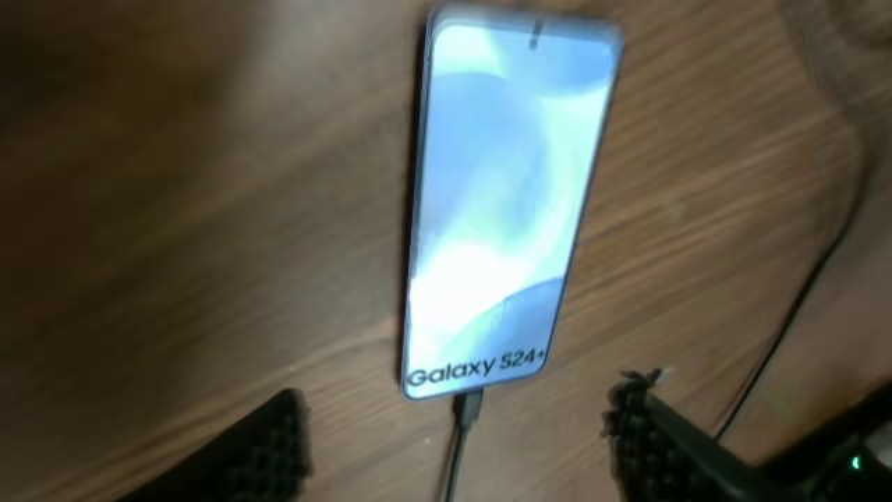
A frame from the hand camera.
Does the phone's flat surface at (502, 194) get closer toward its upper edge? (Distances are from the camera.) Yep.
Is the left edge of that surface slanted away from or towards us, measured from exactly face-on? Towards us.
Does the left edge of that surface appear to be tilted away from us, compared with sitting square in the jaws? Nope.
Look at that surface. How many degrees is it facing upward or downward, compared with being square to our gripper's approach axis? 2° downward.
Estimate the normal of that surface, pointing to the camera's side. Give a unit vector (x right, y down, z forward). x=0.37, y=0.44, z=-0.82
